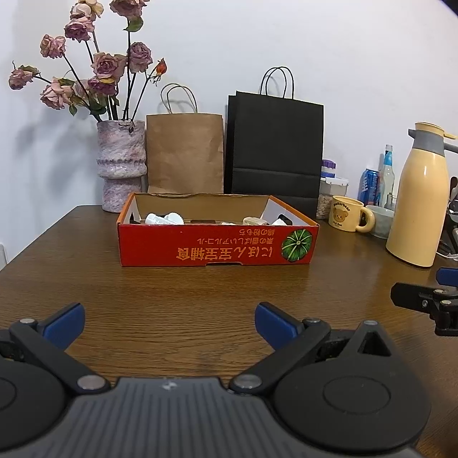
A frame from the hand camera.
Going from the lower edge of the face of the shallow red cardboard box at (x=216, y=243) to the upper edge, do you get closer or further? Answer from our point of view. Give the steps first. Normal (right, down, forward): (0.24, 0.38, -0.89)
Result: closer
